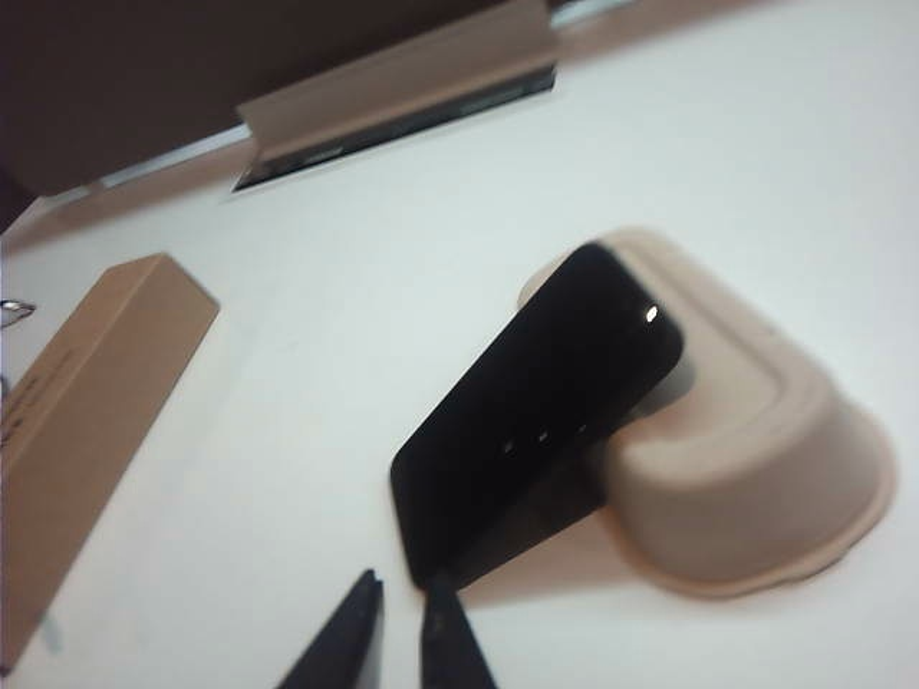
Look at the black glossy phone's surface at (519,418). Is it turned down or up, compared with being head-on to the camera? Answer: Up.
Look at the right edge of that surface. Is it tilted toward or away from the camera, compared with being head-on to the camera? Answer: Toward the camera.
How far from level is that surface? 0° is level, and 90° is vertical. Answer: 27 degrees.
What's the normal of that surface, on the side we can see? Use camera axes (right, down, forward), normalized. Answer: x=-0.76, y=-0.38, z=-0.52
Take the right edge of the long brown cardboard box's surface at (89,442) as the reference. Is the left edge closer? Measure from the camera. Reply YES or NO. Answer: YES
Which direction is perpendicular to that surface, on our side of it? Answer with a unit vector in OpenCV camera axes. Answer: x=0.89, y=-0.15, z=-0.43
